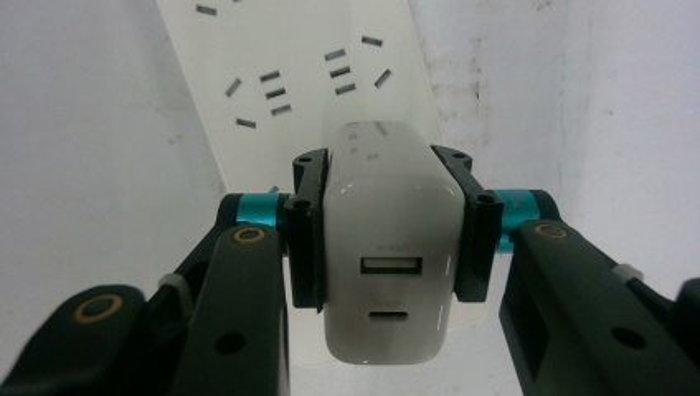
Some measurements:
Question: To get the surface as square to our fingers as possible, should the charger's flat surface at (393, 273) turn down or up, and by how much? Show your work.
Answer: Normal (right, down, forward): (0.00, 0.36, -0.93)
Fingers: (-0.01, -0.31, 0.95)
Result: turn it up by 3°

